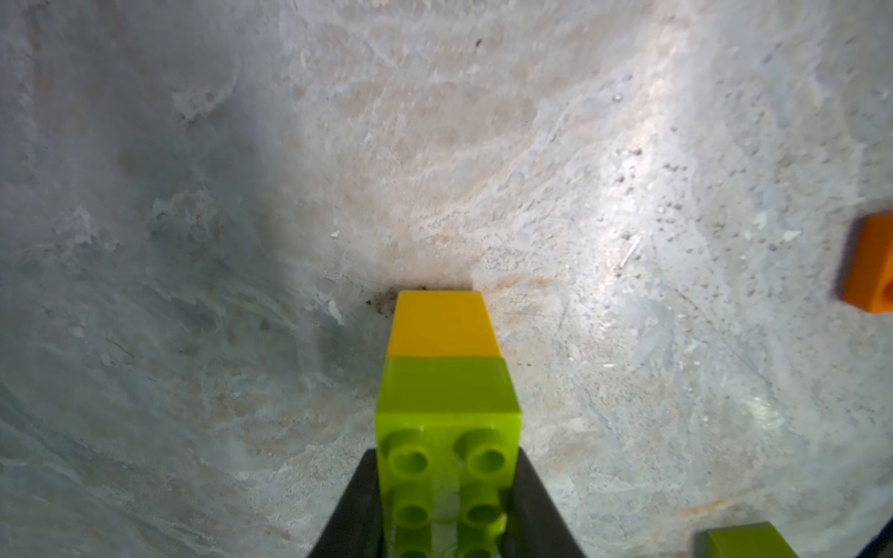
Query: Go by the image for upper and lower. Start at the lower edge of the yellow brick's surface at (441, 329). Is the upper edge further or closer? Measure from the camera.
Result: further
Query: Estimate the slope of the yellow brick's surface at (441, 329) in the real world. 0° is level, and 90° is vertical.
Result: 89°
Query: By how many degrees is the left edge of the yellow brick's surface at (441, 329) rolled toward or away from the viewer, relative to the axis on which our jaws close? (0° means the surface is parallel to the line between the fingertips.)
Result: 1° toward the viewer
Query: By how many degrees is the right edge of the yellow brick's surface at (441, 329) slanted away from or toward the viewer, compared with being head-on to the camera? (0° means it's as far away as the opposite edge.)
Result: 1° away from the viewer
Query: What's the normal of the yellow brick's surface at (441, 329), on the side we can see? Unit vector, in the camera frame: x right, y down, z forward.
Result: [0.02, -0.92, -0.40]
